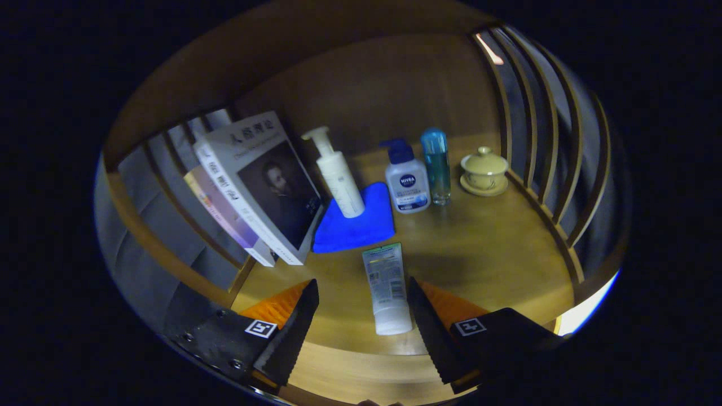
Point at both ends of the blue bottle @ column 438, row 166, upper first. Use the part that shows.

column 431, row 128 and column 441, row 205

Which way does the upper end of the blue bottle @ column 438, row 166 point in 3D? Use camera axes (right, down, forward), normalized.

(-0.29, -0.80, -0.53)

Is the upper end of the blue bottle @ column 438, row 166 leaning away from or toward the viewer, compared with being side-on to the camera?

toward

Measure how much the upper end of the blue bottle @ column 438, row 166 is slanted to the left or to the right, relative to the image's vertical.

7 degrees left

